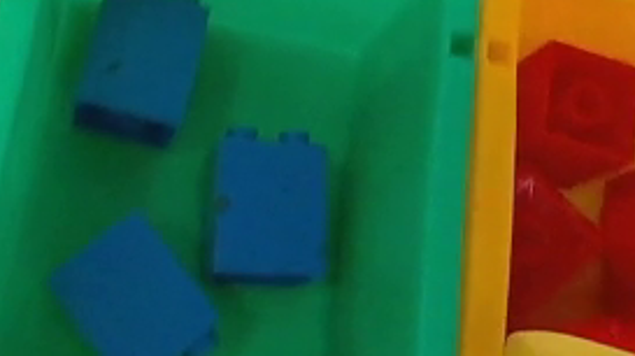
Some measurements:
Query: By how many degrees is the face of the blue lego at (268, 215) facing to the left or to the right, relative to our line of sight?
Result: 12° right.
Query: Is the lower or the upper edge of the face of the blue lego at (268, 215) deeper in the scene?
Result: Upper.
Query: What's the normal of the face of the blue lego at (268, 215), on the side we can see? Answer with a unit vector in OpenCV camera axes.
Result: [0.26, -0.22, -0.94]
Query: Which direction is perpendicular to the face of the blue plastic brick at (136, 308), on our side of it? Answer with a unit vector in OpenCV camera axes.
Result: [0.24, -0.20, -0.95]
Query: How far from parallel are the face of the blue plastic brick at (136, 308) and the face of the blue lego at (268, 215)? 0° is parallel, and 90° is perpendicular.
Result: 2°.
